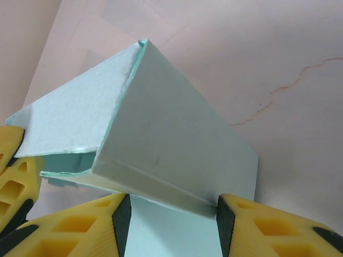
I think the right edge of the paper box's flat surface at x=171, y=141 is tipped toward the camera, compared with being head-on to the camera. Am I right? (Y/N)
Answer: N
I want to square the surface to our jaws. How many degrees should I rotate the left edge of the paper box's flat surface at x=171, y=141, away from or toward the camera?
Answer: turn it 45 deg away from the camera
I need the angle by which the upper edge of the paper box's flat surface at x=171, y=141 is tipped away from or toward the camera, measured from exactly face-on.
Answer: 1 deg away
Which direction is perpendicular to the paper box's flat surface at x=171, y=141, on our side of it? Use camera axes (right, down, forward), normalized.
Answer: x=0.70, y=-0.06, z=-0.71
